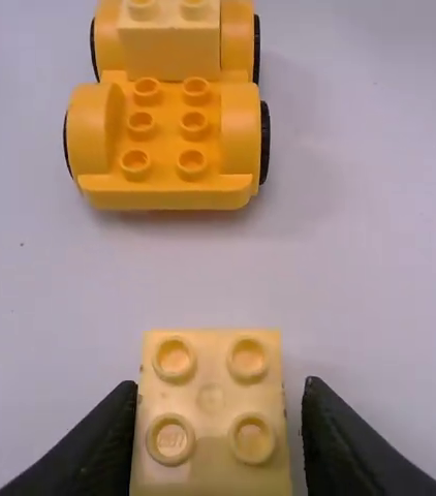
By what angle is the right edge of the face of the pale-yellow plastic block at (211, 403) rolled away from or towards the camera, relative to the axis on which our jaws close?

2° towards

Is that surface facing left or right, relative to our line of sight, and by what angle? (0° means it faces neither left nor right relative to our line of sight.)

4° left

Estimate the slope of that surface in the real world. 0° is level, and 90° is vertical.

6°

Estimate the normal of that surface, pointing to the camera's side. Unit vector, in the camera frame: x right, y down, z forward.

(-0.05, -0.44, -0.90)

